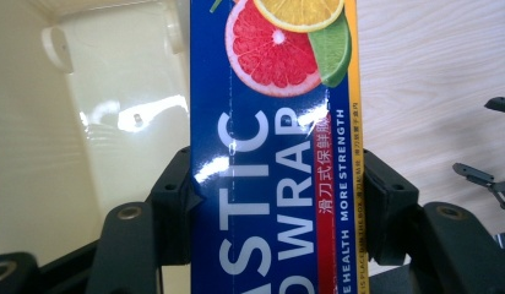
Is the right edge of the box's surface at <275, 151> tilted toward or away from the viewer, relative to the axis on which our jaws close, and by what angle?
0°
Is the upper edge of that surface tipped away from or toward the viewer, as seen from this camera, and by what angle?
away by 4°
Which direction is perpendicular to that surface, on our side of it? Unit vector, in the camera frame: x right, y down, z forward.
[0.03, -0.08, -1.00]
